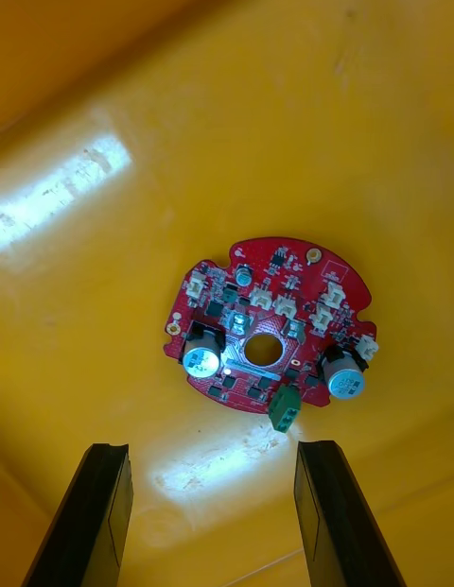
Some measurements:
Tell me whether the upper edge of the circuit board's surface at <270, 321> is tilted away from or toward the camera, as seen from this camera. Toward
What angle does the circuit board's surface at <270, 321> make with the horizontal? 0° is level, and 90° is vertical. 9 degrees
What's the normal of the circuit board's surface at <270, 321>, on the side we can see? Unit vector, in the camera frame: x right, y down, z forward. x=0.01, y=0.43, z=-0.90
